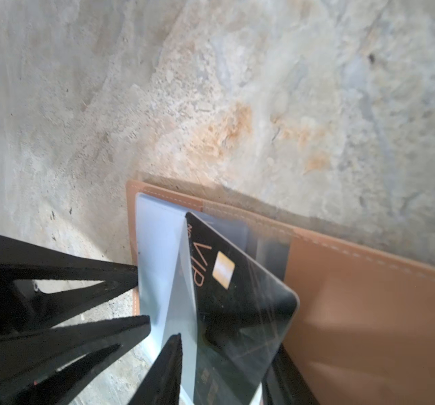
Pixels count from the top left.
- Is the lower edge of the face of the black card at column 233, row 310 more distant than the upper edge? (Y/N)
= Y
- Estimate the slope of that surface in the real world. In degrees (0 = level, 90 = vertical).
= 9°
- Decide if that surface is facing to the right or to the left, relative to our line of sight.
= left
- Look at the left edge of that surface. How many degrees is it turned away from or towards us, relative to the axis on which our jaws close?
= 45° away
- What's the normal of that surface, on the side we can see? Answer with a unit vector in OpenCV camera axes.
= (-0.73, 0.08, -0.68)
